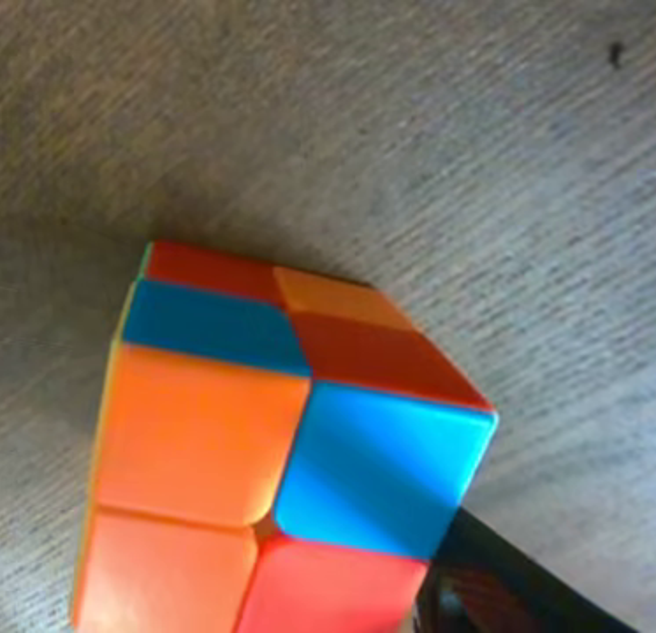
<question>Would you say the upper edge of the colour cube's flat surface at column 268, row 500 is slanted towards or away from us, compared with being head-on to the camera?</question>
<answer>towards us</answer>
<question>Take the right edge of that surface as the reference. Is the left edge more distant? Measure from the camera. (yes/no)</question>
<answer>no</answer>
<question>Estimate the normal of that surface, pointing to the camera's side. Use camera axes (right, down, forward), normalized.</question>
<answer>x=0.23, y=0.34, z=-0.91</answer>
